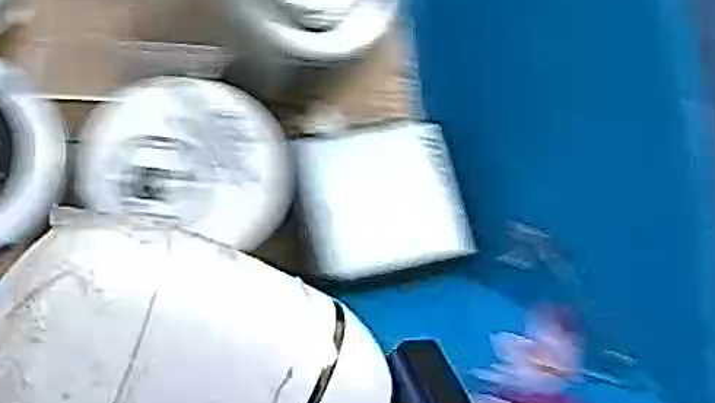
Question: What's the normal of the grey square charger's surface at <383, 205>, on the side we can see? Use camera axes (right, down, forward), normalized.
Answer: (0.32, -0.25, -0.91)

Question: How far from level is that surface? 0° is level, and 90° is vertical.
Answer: 1°

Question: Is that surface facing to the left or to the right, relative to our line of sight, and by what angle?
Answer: to the right by 21°

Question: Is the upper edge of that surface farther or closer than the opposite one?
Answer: farther

